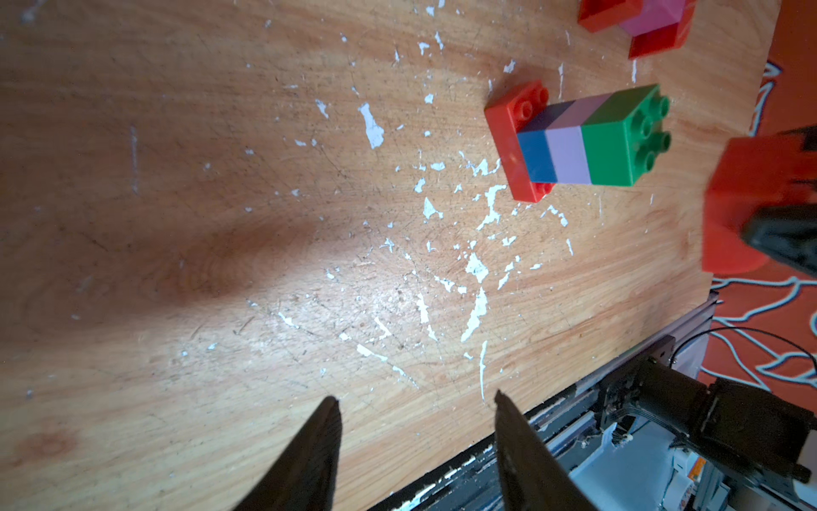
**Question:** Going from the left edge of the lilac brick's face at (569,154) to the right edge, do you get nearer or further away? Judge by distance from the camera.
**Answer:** nearer

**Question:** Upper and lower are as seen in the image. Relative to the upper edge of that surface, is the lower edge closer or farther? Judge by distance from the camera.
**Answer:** farther

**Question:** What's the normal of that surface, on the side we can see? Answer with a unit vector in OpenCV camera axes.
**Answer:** x=-0.74, y=0.62, z=-0.26

